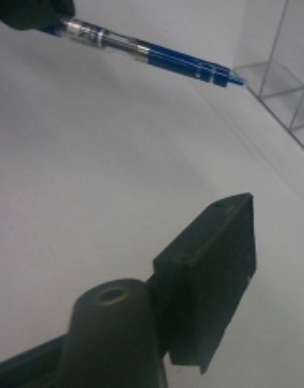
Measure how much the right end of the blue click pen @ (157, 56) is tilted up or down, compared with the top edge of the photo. 18 deg down
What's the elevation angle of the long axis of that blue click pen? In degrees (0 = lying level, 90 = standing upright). 1 deg
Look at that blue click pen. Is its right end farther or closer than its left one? Closer
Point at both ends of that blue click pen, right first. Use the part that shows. (245, 83) and (42, 18)
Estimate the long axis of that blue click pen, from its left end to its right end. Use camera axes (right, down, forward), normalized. [0.96, 0.23, -0.17]
